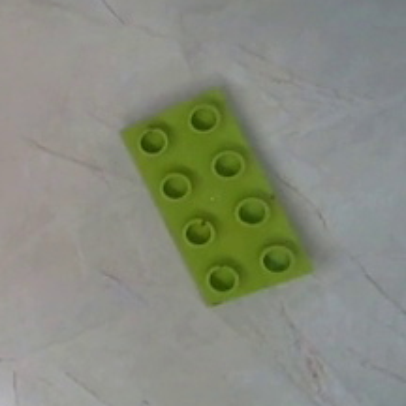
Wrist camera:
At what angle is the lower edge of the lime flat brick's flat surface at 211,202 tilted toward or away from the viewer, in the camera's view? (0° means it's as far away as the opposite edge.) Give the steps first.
Normal (right, down, forward): x=0.07, y=0.04, z=-1.00
Result: Away from the viewer by 2°

